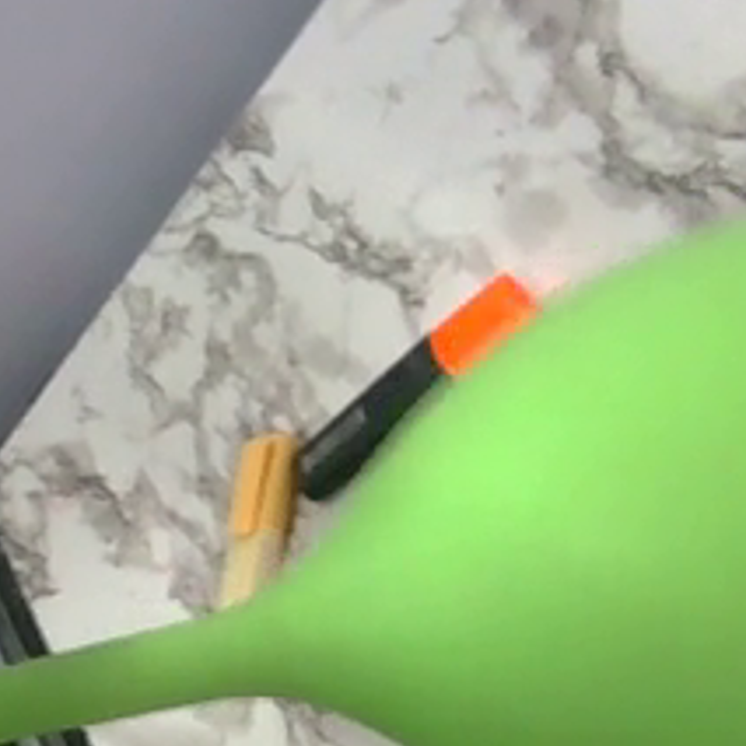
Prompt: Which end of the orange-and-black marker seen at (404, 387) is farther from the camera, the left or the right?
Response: left

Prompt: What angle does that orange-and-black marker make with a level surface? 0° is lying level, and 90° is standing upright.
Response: 2°

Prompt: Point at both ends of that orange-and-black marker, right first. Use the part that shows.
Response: (520, 285) and (295, 484)

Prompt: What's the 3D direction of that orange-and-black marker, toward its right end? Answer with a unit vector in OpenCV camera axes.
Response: [0.69, -0.64, -0.34]

